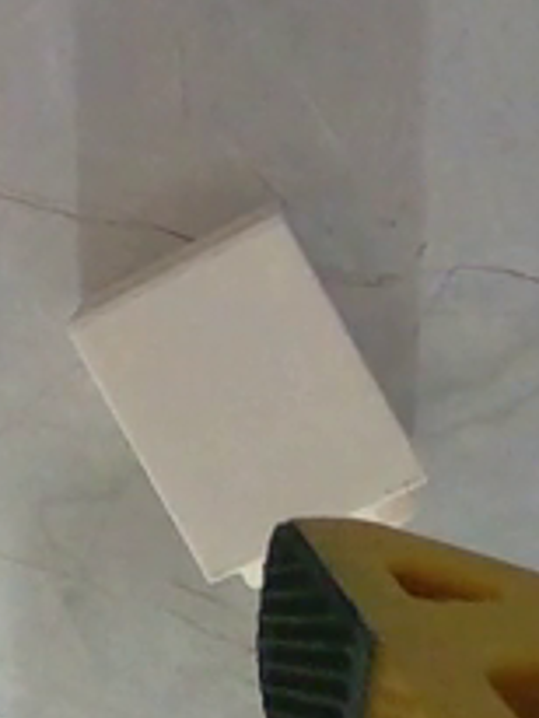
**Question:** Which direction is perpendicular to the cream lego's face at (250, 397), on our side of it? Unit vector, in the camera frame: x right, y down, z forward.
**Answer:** [0.01, 0.23, -0.97]

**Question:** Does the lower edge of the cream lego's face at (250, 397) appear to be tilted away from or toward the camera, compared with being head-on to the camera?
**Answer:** away

